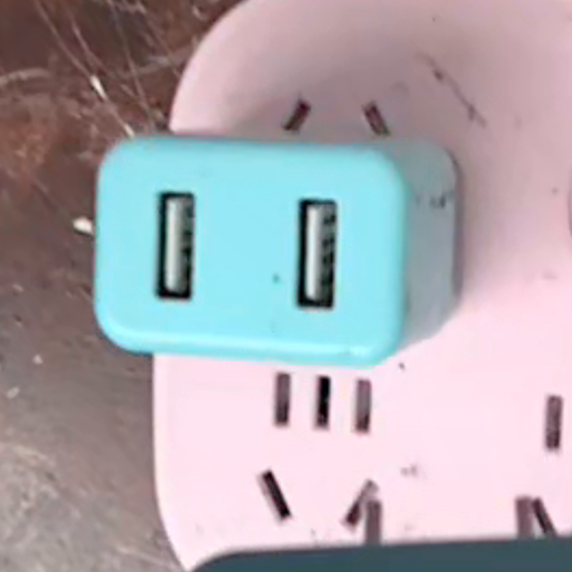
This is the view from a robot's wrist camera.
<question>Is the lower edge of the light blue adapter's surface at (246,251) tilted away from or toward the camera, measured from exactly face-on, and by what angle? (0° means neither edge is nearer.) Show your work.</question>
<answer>Normal (right, down, forward): (-0.26, 0.09, -0.96)
Result: Away by 4°.</answer>
